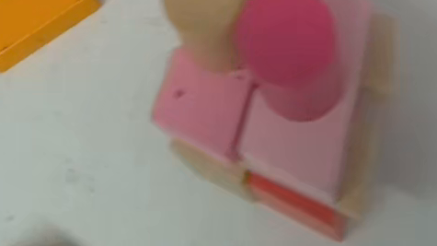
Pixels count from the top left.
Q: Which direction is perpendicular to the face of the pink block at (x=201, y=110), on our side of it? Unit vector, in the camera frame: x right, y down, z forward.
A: x=-0.21, y=-0.25, z=-0.94
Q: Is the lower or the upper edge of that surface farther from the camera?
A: upper
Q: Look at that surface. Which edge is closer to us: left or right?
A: right
